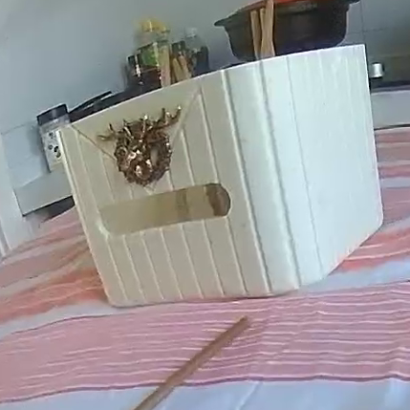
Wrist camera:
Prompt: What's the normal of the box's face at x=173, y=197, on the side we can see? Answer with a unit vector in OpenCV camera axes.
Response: (-0.55, 0.33, -0.76)

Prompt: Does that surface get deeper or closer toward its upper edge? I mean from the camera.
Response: Closer.

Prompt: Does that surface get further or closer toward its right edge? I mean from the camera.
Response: Closer.

